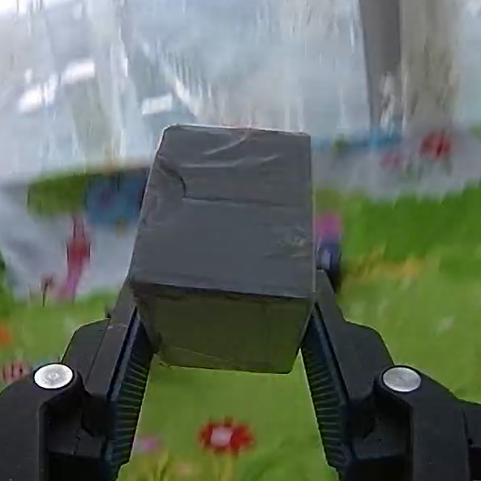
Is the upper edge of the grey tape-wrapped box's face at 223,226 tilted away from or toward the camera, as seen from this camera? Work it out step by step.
Normal (right, down, forward): x=0.02, y=-0.48, z=-0.88
Result: away from the camera
